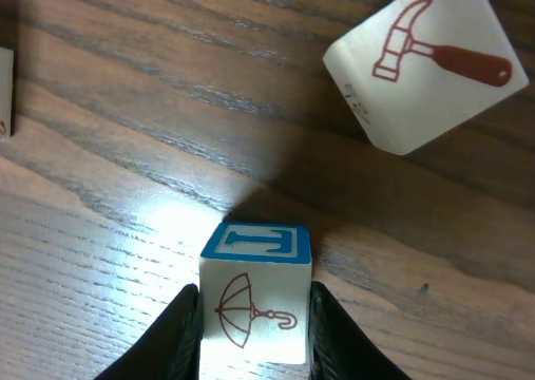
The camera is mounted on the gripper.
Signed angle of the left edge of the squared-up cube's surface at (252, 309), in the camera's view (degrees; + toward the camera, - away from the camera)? -4
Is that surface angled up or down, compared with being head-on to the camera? Down.
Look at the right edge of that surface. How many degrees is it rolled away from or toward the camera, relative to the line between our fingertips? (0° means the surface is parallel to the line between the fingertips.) Toward by 3°.
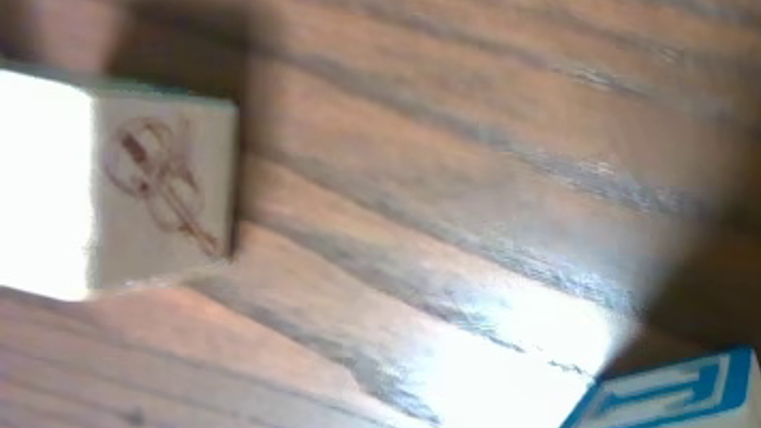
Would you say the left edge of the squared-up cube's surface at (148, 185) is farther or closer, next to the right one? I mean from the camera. Closer.
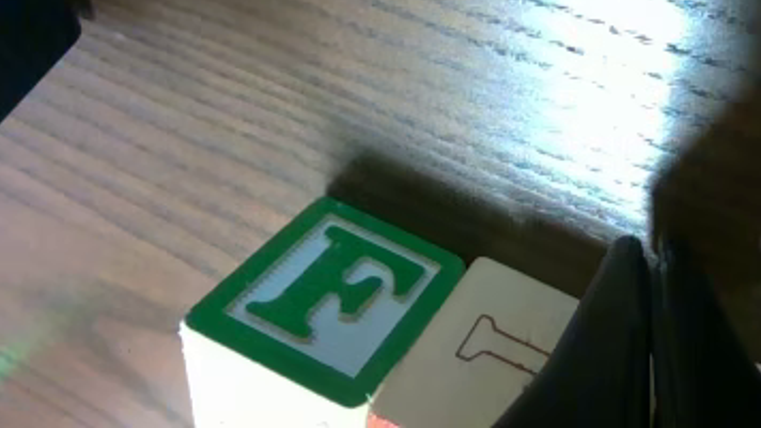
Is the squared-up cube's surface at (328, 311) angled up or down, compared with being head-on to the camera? Up.
